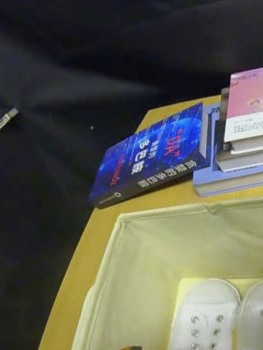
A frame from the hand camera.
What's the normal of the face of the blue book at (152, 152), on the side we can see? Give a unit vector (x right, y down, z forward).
(-0.65, -0.56, -0.50)
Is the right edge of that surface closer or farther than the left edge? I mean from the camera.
closer
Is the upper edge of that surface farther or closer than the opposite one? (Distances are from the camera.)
farther
